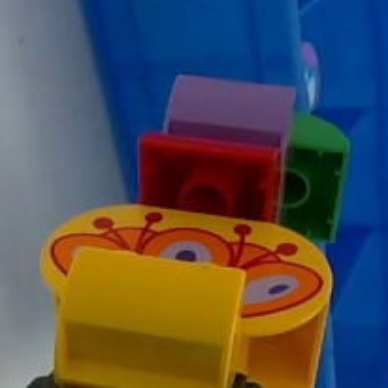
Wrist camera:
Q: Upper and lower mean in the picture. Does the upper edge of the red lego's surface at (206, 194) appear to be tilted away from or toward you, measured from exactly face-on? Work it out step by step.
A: Normal (right, down, forward): (-0.11, 0.52, -0.85)
Result: toward
